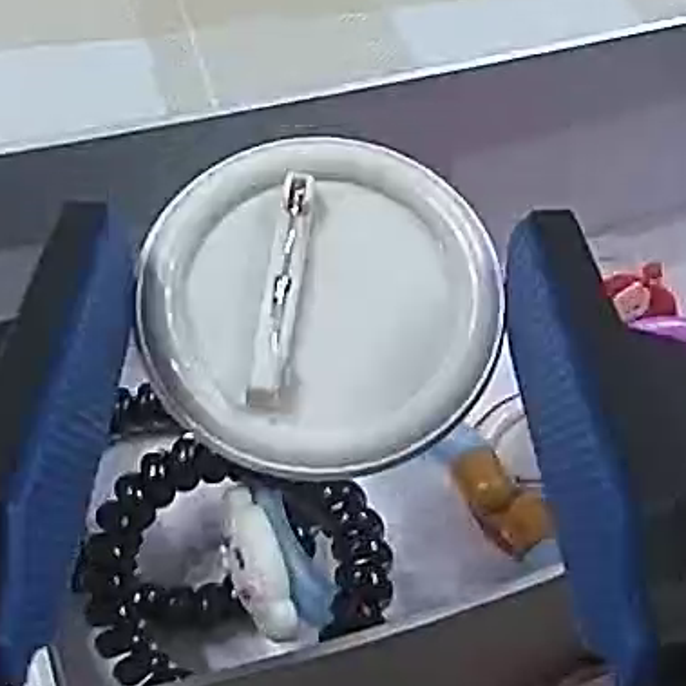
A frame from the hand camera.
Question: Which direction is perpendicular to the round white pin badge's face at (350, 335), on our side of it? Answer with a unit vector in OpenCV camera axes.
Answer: x=-0.02, y=-0.26, z=-0.96

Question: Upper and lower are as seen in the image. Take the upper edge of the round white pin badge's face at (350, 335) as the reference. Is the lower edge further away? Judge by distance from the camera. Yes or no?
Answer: No.

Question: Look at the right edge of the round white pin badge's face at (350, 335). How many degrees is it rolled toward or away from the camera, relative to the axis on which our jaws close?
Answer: 4 degrees toward.

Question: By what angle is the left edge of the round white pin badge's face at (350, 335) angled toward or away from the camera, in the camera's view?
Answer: 1 degree away.

